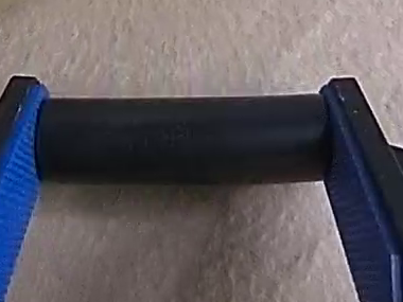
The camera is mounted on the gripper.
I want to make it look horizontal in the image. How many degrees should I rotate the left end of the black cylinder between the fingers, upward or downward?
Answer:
Turn it 2 degrees up
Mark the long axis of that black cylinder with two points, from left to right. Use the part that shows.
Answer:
(36, 144) and (328, 134)
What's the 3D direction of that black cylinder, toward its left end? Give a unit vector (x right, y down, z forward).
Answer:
(-1.00, 0.04, -0.01)
